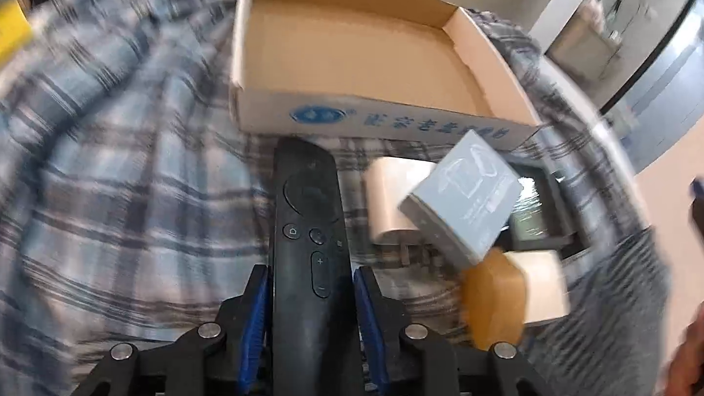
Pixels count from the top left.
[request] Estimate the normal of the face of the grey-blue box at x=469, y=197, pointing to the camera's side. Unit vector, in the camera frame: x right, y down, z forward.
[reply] [0.21, -0.42, -0.88]
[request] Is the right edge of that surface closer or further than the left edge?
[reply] further
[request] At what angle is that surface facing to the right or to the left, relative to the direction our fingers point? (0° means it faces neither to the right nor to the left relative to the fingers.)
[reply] right by 6 deg
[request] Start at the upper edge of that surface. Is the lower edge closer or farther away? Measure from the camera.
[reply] closer
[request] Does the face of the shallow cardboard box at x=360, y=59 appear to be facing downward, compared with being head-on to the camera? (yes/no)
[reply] no
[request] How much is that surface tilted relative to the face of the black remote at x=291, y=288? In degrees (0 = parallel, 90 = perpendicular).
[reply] 14 deg
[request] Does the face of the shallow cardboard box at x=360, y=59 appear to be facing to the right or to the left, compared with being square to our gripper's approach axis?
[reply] right
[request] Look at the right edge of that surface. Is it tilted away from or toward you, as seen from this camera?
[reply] away
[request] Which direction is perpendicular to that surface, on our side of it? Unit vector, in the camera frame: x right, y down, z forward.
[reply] [0.31, -0.41, -0.86]
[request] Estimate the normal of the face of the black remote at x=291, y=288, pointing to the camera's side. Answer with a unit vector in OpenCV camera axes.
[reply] [0.30, -0.62, -0.73]
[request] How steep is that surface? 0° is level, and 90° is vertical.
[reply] 13 deg
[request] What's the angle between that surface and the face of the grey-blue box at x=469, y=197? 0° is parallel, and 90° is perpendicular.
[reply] 15 deg
